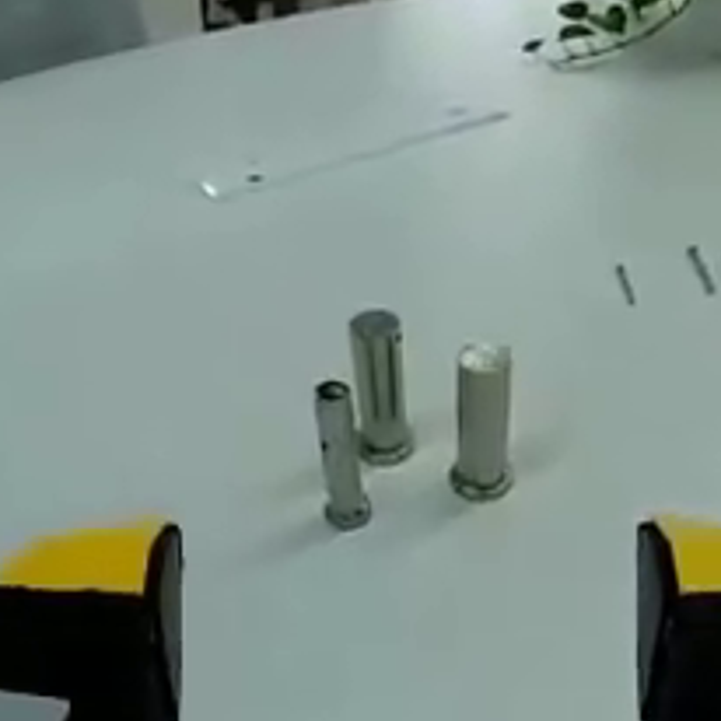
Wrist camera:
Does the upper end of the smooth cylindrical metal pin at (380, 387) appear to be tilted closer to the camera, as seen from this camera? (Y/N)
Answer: Y
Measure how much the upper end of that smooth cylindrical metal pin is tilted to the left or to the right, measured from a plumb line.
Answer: 1° to the left
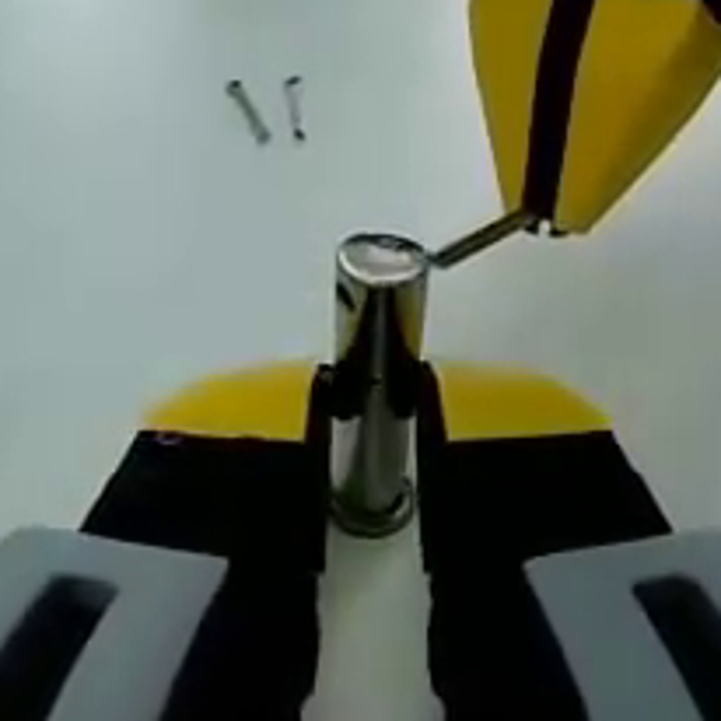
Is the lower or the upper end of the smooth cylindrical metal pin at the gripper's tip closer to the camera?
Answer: the upper end
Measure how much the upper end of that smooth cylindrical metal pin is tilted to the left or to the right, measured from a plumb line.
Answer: 1° to the left
